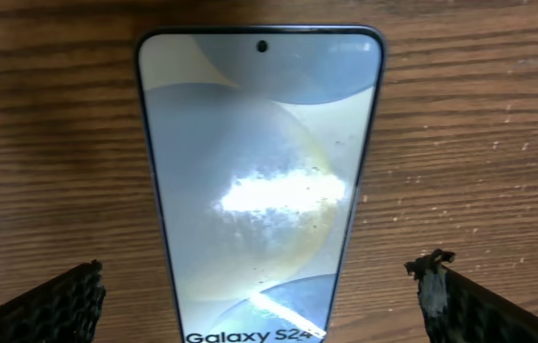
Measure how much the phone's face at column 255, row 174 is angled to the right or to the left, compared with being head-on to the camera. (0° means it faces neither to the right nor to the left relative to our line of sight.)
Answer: 4 deg to the right.
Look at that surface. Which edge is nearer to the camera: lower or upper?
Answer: The upper edge.
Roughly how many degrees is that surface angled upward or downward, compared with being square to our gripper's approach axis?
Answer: 3 deg downward.
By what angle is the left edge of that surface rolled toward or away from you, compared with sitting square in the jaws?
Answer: 3 deg toward me.
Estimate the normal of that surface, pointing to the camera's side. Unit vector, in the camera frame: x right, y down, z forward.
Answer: x=0.10, y=0.49, z=-0.87
